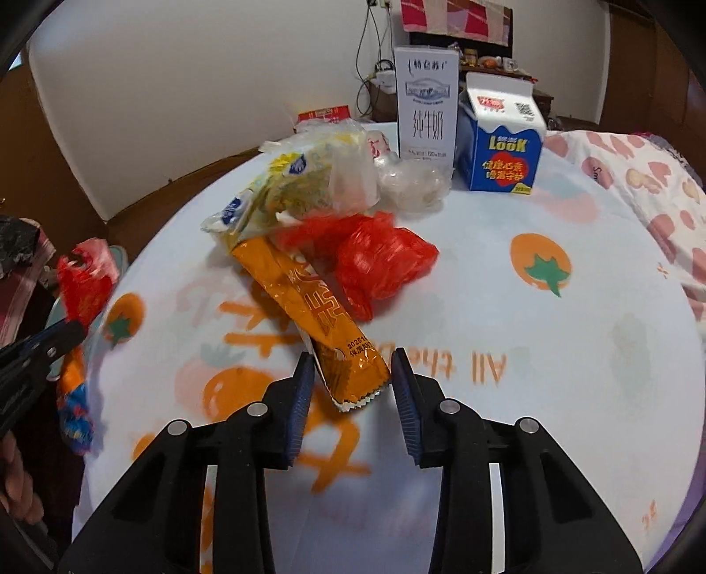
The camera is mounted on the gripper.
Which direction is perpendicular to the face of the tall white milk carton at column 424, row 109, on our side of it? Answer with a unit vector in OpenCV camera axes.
[-0.18, 0.78, -0.60]

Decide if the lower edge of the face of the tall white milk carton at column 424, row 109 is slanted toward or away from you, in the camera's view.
away

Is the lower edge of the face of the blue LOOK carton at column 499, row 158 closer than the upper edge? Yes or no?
no

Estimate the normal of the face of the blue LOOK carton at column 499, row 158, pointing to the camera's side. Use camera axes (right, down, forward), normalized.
[-0.05, 0.78, -0.63]

